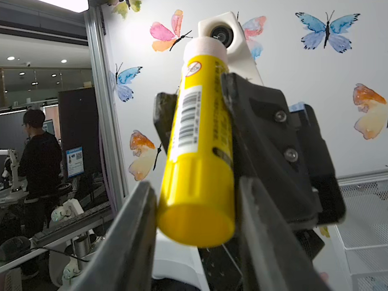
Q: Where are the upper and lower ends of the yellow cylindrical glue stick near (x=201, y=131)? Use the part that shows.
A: (x=204, y=36) and (x=197, y=246)
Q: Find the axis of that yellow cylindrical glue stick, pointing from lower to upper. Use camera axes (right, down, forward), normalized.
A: [0.05, -0.77, 0.63]
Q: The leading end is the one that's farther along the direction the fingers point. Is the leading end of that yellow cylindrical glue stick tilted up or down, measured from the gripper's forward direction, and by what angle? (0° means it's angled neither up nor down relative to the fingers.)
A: 5° up
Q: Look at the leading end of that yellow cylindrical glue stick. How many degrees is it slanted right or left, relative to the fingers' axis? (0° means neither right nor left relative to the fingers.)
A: 3° right
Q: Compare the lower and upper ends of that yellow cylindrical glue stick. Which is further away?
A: upper
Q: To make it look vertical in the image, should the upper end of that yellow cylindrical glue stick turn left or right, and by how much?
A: turn it 2° left
